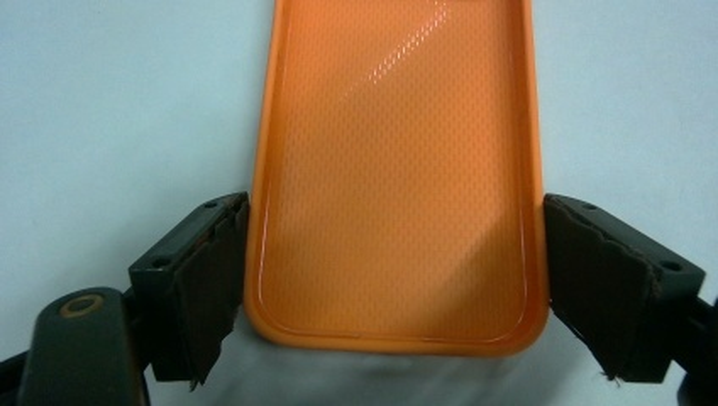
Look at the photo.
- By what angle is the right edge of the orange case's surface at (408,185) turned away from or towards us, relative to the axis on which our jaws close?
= Towards by 2 deg.
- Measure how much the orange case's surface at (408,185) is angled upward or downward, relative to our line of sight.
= Up by 15 deg.
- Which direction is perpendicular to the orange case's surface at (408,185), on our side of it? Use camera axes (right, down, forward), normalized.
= (-0.03, -0.22, -0.98)
